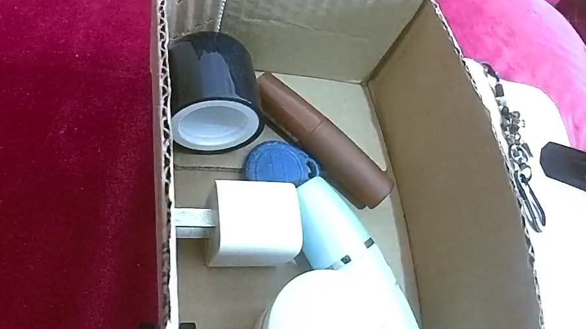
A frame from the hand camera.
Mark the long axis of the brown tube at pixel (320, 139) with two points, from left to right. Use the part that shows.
(255, 79) and (381, 203)

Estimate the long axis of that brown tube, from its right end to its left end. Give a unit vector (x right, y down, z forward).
[-0.71, -0.70, 0.06]

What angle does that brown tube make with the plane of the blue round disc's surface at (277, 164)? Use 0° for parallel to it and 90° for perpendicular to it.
7 degrees

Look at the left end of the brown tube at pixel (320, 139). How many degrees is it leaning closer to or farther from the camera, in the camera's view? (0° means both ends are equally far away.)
3 degrees farther from the camera

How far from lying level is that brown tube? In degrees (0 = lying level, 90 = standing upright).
2 degrees

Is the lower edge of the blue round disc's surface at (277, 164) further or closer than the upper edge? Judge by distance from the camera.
Closer

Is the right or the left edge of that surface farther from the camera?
The right edge

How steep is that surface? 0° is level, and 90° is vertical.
10 degrees

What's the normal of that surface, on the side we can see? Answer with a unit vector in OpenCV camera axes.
[0.18, -0.45, -0.88]

